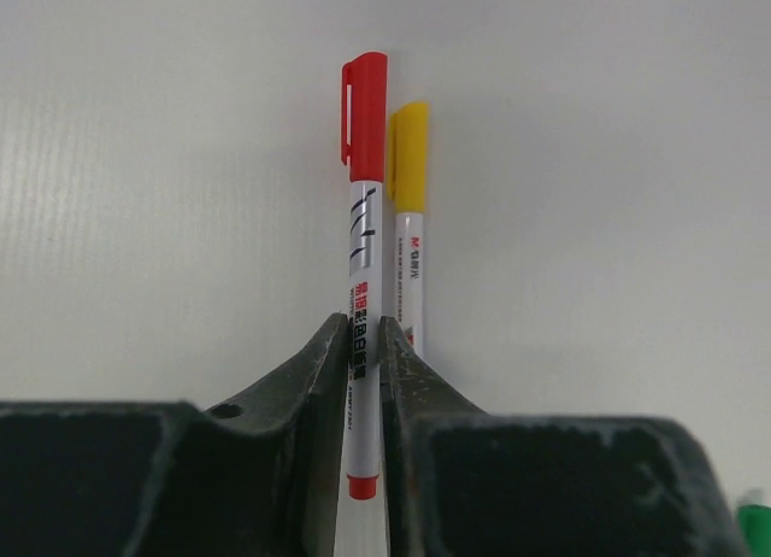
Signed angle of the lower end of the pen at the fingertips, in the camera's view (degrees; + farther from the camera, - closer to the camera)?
-5
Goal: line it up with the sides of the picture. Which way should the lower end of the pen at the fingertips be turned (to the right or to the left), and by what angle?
0 degrees
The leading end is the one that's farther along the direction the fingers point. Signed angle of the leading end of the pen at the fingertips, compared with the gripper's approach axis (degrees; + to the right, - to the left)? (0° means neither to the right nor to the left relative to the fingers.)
0
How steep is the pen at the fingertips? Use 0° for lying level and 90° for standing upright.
1 degree
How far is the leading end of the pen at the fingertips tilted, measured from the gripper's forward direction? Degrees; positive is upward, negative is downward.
36
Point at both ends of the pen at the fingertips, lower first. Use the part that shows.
column 363, row 498 and column 366, row 52
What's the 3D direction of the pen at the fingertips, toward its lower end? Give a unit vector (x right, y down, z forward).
(0.00, 1.00, -0.06)
